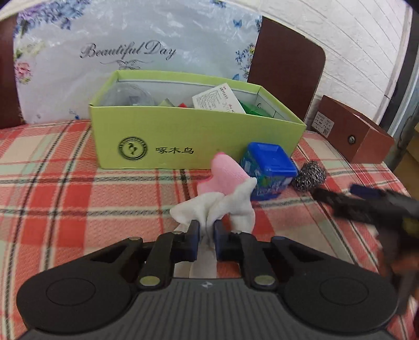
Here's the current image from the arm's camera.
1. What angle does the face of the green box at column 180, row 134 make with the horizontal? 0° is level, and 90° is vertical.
90°
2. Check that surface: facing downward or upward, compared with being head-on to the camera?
down
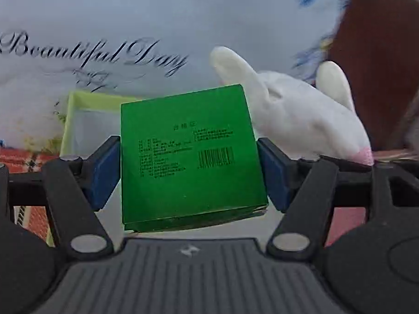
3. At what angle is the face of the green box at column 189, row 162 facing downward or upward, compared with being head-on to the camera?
up by 20°
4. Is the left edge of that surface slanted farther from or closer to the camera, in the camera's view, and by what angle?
farther by 7°
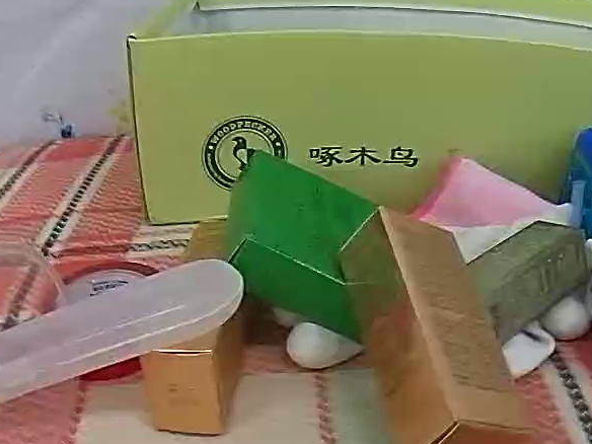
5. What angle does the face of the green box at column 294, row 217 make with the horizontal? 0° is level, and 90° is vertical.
29°
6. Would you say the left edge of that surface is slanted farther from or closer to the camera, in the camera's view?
closer
